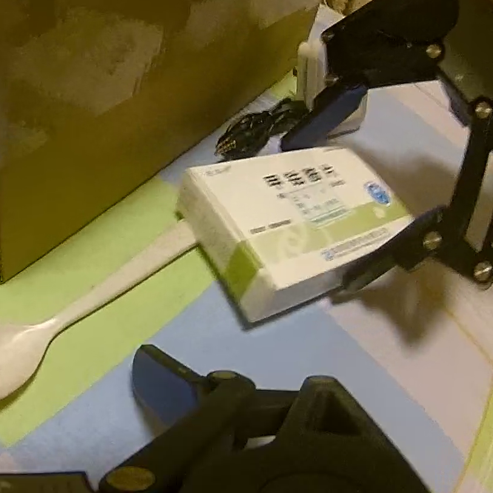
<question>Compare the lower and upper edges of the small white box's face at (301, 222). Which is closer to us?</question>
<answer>the lower edge</answer>
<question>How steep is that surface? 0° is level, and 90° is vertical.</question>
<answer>4 deg</answer>
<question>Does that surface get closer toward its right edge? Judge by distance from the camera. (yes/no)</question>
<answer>no</answer>
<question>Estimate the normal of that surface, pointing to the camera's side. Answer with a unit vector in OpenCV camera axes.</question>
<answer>[0.30, -0.62, -0.72]</answer>
